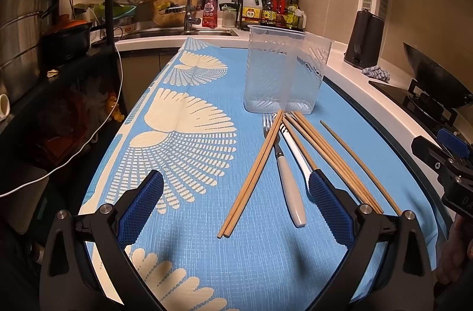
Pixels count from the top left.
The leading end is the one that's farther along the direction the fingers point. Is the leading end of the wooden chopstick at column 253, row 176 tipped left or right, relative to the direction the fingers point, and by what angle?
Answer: Right by 26 degrees.
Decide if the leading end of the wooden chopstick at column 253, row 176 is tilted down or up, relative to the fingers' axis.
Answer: Up.
